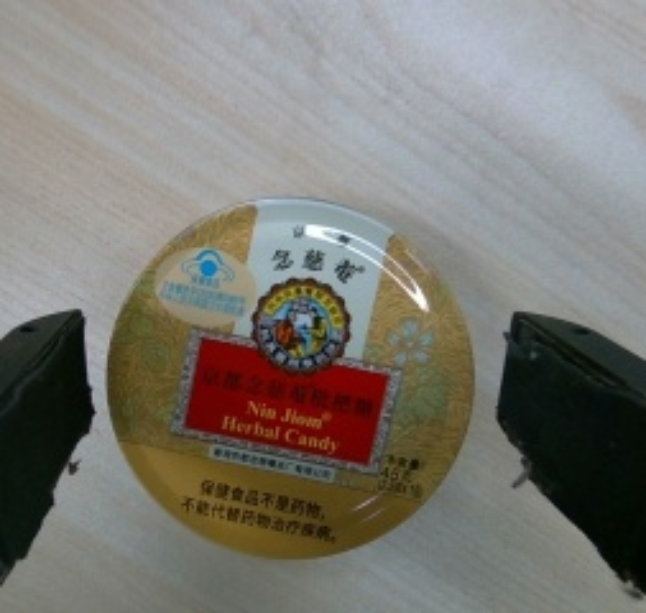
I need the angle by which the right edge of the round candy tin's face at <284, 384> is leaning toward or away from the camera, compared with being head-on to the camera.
1 deg away from the camera.
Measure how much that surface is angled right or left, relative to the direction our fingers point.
3 deg left.
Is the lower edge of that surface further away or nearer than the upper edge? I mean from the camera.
Further away.
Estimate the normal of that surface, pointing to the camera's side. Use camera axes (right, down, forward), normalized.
[0.09, 0.09, -0.99]
